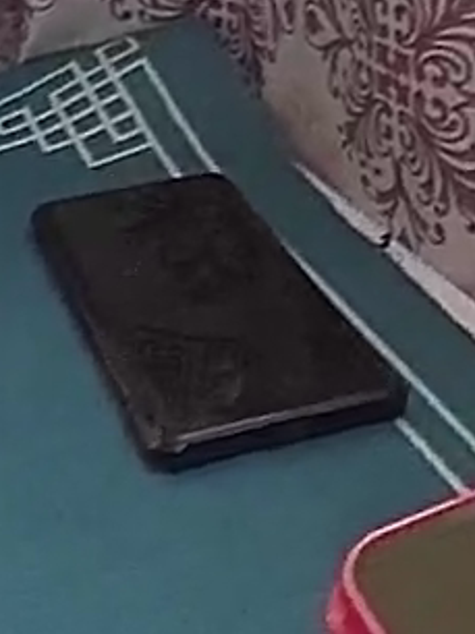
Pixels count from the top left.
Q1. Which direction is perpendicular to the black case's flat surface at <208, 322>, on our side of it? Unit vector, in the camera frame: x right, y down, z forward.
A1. x=-0.01, y=-0.85, z=-0.53

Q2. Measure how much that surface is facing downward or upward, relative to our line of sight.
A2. up by 58 degrees

